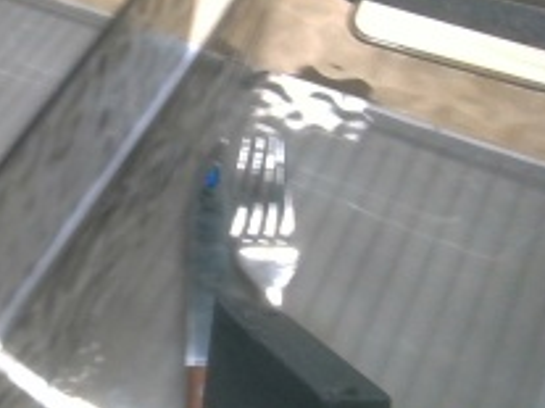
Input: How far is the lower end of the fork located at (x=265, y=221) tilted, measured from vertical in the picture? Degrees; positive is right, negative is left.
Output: 5
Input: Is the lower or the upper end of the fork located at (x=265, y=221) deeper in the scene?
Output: upper
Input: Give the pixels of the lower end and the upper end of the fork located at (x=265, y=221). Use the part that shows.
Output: (x=273, y=307) and (x=256, y=134)
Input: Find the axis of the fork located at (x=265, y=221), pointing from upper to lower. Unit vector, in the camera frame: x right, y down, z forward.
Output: (0.10, 0.82, -0.57)
